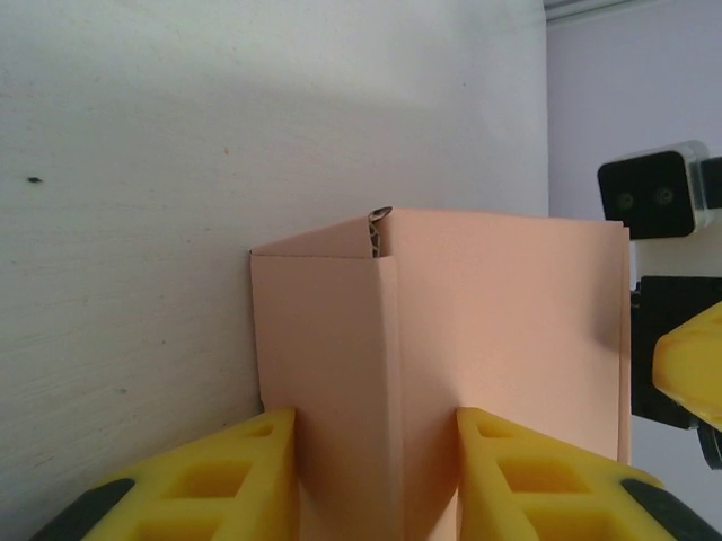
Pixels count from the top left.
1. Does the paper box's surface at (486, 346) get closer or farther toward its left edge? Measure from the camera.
Closer
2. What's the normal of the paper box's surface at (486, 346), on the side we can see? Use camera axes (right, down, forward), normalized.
[0.68, 0.02, -0.73]
